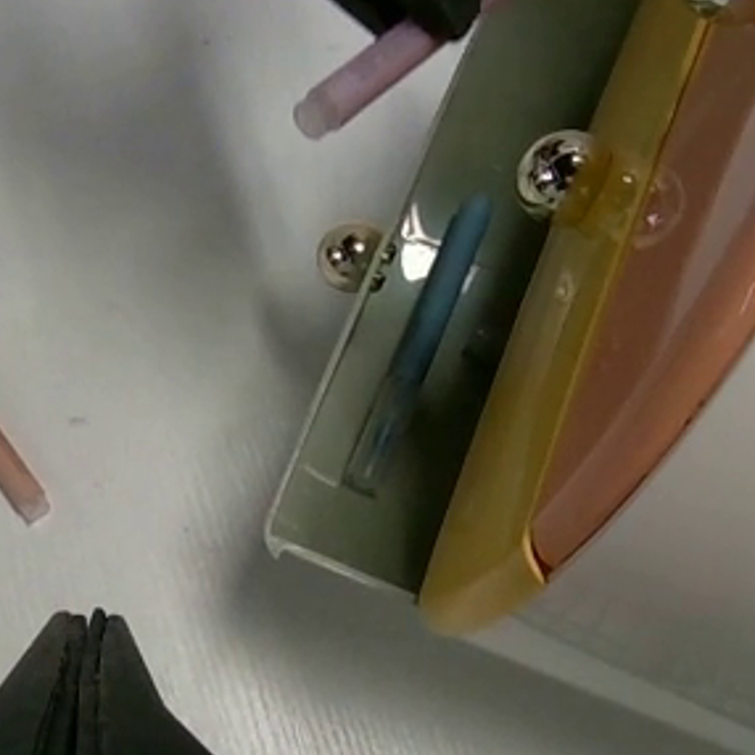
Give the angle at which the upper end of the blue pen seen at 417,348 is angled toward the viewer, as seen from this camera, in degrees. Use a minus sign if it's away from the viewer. -24
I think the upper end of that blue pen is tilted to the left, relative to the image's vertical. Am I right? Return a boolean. False
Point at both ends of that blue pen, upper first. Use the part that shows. 479,195 and 358,491
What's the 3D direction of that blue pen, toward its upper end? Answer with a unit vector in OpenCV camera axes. x=0.34, y=-0.86, z=0.37
